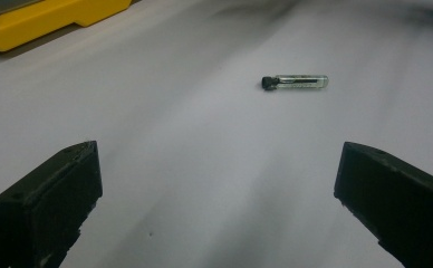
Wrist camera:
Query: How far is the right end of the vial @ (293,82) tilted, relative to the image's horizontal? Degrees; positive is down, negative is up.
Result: -1
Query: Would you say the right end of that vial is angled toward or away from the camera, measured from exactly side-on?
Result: away
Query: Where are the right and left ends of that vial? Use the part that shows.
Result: (328,81) and (261,82)
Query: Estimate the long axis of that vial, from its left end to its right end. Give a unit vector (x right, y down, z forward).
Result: x=0.98, y=-0.04, z=0.21
